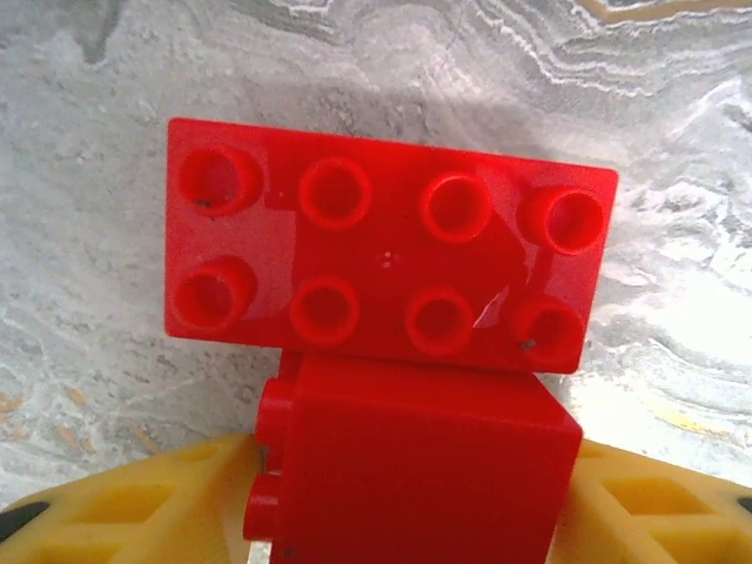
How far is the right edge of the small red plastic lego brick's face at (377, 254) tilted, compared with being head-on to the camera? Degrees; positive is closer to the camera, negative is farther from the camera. -2
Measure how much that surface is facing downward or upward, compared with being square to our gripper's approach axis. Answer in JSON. {"direction": "up", "degrees": 15}
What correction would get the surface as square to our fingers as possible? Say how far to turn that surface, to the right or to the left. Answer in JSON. {"turn": "left", "degrees": 4}
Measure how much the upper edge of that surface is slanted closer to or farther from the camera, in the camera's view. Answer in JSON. {"direction": "closer", "degrees": 7}
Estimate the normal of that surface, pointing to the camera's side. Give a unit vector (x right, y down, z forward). x=0.04, y=0.19, z=-0.98
